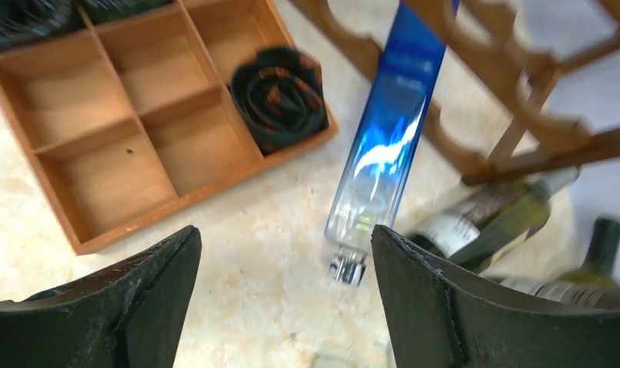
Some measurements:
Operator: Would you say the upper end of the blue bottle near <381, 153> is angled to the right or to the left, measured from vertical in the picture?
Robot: right
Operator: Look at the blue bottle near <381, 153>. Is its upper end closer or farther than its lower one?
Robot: farther
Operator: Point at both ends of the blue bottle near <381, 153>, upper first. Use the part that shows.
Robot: <427, 7> and <339, 280>
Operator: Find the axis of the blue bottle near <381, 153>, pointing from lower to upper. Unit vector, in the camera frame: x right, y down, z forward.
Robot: x=0.32, y=-0.94, z=0.12
